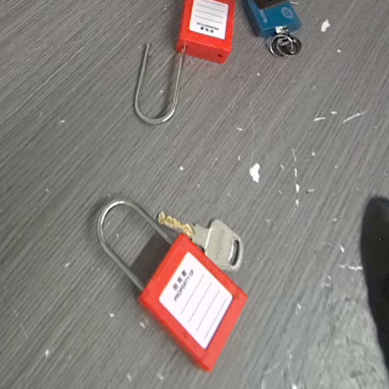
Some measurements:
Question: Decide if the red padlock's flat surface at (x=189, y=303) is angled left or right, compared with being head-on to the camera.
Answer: right

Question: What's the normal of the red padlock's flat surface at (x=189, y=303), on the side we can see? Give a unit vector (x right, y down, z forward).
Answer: (0.22, -0.23, -0.95)

